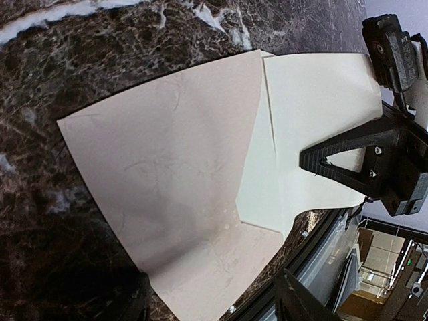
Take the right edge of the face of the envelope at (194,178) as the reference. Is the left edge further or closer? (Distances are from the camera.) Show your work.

Normal (right, down, forward): [0.70, 0.16, -0.70]
Result: closer

